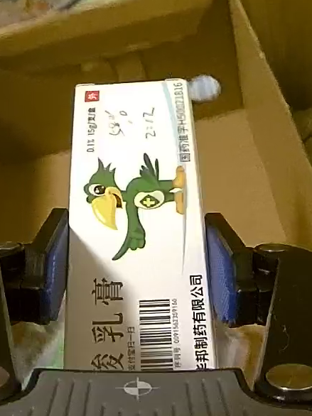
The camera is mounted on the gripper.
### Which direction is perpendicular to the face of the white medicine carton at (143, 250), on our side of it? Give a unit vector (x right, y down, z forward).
x=-0.03, y=-0.45, z=-0.89

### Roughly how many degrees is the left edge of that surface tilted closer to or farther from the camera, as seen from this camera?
Farther by 3°

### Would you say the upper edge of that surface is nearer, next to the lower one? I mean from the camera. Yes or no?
No

